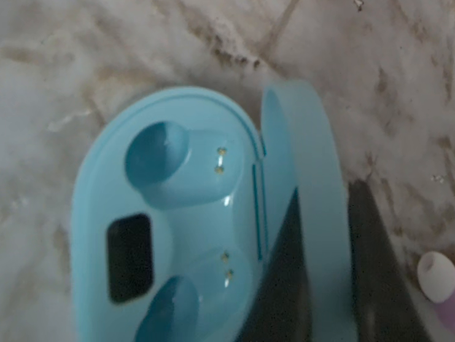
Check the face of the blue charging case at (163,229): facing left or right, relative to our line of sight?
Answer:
Right.
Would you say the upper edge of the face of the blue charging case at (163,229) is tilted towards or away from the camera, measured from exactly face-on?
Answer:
Towards.
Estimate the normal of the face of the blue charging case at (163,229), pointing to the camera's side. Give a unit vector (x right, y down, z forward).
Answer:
[0.27, 0.28, -0.92]
